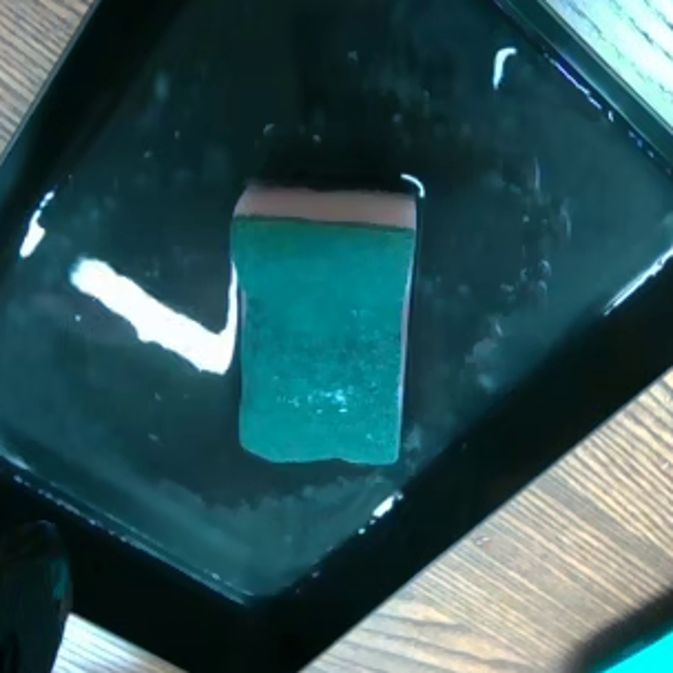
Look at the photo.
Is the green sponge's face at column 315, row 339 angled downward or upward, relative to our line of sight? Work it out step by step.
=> Normal (right, down, forward): [-0.08, 0.50, -0.86]
Result: Down.
